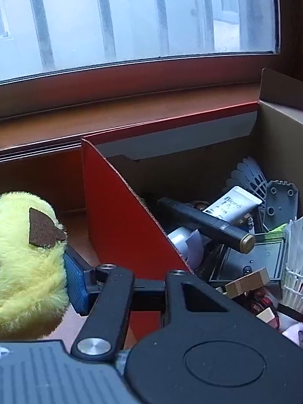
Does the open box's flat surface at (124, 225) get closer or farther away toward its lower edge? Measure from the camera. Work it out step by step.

Normal (right, down, forward): [-0.87, 0.22, -0.44]
Result: farther away

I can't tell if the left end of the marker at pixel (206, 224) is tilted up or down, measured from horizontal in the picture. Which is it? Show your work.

Ends: left (157, 201); right (253, 247)
Result: up

